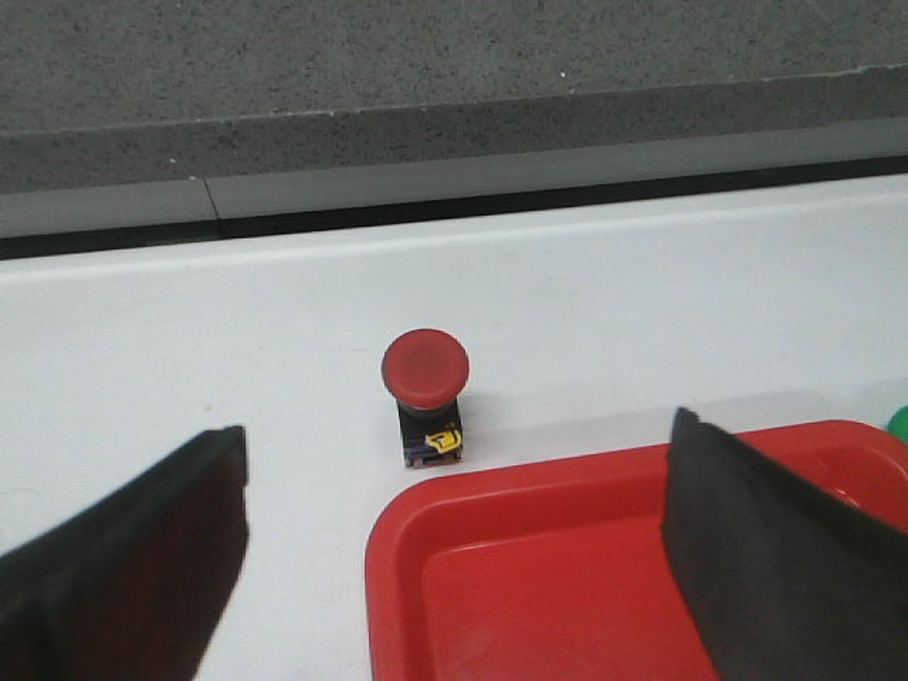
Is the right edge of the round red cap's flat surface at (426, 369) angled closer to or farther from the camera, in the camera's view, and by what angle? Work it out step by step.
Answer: Normal (right, down, forward): [0.00, -0.52, -0.86]
Result: Closer to the camera by 2°.
